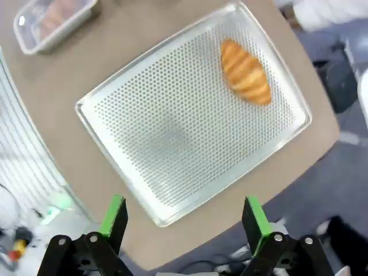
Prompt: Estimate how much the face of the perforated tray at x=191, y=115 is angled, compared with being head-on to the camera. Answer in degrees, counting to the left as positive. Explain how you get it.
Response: Normal (right, down, forward): [0.08, 0.11, -0.99]
Result: -7

